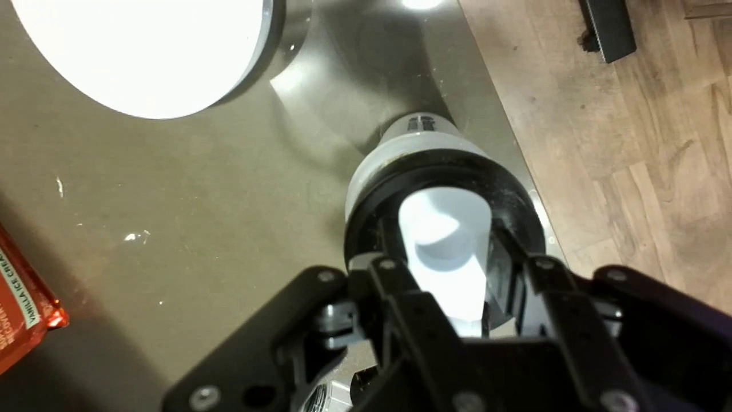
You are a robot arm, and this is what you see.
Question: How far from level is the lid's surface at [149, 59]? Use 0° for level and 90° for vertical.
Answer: 2 deg

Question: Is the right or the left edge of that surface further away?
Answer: Left

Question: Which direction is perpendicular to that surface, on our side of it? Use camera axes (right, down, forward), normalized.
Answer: (-0.07, 0.38, -0.92)

